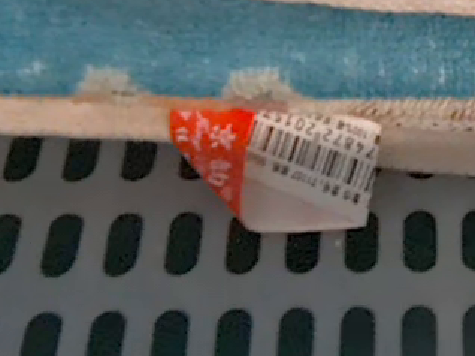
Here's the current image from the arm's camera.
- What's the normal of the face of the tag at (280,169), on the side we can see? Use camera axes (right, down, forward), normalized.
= (-0.12, 0.57, -0.82)
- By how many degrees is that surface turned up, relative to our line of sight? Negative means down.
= -34
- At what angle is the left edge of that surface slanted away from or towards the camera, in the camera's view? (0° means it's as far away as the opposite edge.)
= 6 degrees away
